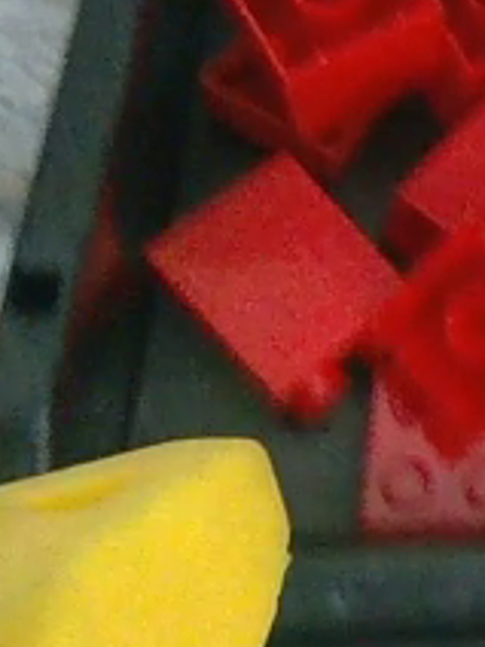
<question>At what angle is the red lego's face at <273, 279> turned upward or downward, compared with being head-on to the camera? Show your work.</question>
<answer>Normal (right, down, forward): (-0.02, -0.21, -0.98)
Result: 14 degrees upward</answer>
